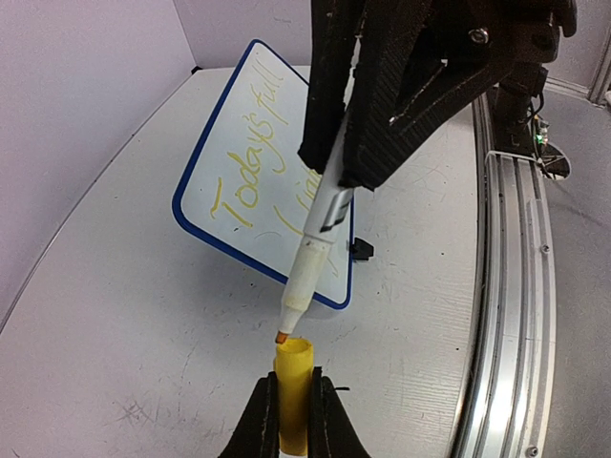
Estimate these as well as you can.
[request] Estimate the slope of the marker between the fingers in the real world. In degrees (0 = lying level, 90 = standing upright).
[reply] 35°
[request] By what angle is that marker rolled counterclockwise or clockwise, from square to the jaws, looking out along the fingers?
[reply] clockwise by 17°
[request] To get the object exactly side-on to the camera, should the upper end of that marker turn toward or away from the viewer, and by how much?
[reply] turn it away from the viewer by 5°
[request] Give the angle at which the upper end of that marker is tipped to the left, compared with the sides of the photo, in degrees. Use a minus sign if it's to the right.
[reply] -16
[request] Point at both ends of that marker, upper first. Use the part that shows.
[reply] <349, 117> and <284, 345>
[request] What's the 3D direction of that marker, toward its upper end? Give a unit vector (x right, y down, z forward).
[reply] x=0.27, y=-0.96, z=-0.09
